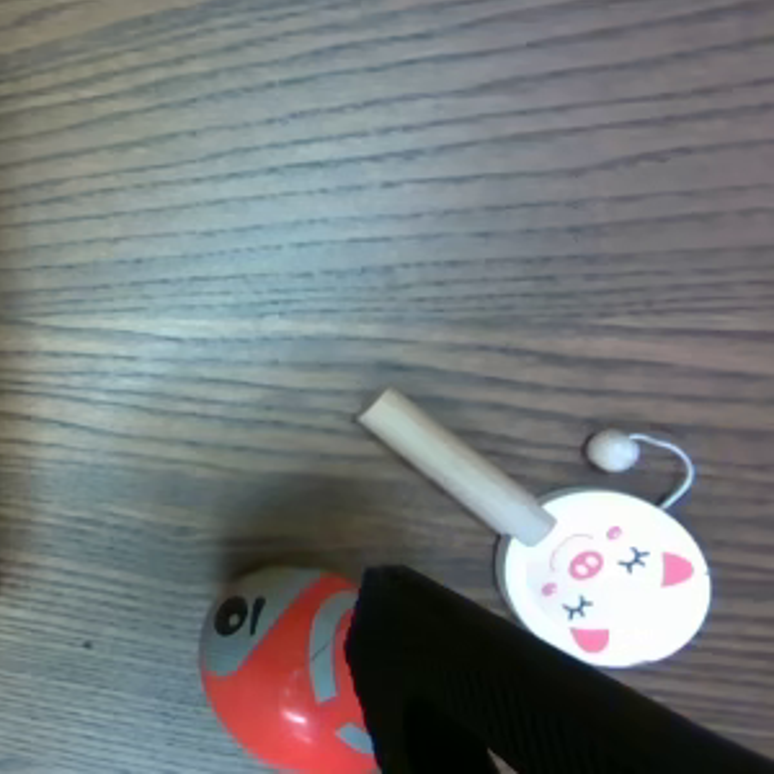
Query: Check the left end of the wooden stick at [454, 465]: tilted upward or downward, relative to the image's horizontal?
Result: up
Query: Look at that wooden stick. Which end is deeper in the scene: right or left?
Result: right
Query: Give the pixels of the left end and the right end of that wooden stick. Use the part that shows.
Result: [373, 401] and [544, 537]
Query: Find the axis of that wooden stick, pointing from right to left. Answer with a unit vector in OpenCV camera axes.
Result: x=-0.75, y=-0.65, z=-0.12
